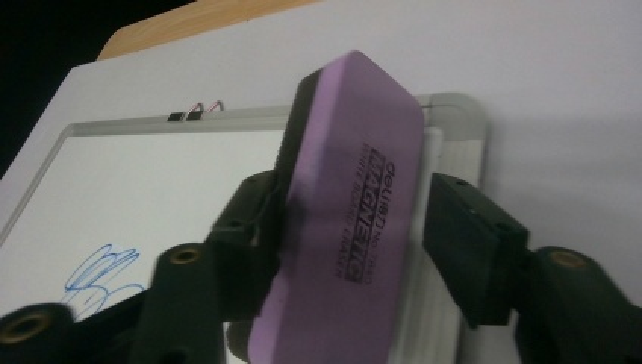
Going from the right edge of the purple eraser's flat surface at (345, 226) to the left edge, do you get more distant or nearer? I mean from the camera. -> nearer
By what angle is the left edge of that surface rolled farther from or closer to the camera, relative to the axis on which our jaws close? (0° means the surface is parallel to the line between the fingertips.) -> closer by 37°
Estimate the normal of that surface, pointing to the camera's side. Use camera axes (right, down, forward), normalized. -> (0.60, -0.09, -0.79)
